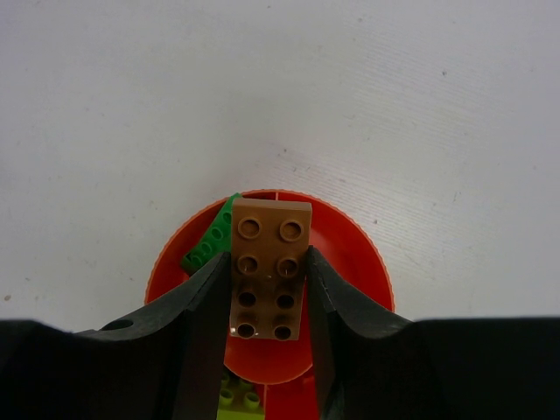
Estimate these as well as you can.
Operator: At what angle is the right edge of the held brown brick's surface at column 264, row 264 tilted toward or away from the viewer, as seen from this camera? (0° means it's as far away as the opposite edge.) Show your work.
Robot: Normal (right, down, forward): (-0.01, 0.27, -0.96)
Result: 3 deg toward the viewer.
